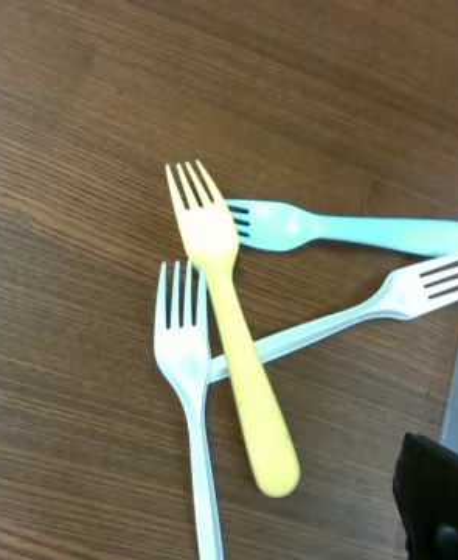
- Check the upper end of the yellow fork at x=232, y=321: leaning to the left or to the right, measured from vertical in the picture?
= Left.
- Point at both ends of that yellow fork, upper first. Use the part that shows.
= x=186, y=159 and x=281, y=496
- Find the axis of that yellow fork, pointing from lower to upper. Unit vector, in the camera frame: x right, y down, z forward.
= [-0.27, -0.96, 0.00]
